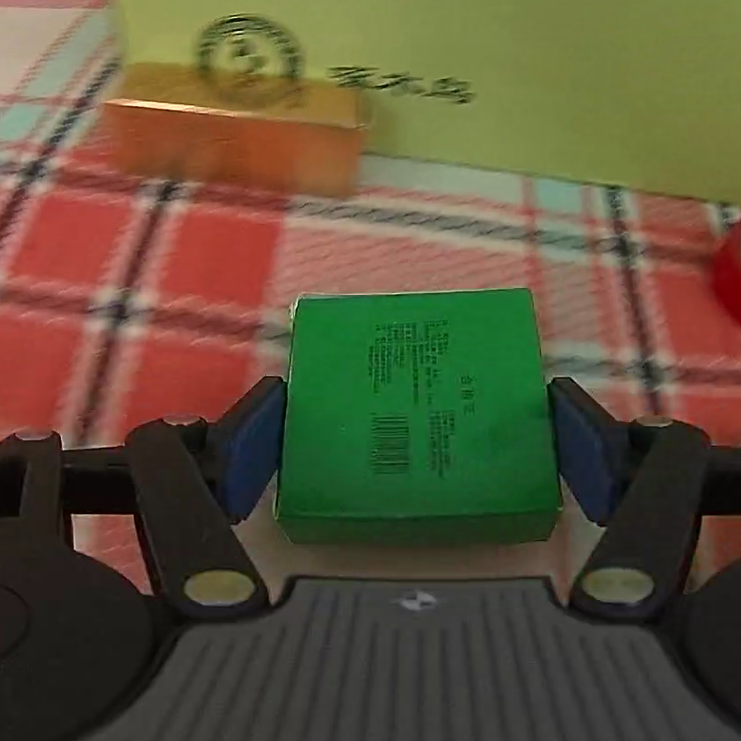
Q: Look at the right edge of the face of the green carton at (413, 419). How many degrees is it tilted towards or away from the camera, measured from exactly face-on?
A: 2 deg towards the camera
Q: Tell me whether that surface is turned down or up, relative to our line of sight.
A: Up
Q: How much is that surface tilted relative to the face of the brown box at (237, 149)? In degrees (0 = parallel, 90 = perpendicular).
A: 86 deg
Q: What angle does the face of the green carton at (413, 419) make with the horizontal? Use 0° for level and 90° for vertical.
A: 10 deg
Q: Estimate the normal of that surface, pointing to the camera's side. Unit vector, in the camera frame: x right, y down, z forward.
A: (-0.08, -0.50, -0.86)
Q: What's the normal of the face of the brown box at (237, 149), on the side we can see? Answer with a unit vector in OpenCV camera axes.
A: (-0.05, 0.82, -0.57)
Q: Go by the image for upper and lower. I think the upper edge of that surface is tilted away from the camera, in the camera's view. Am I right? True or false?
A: False
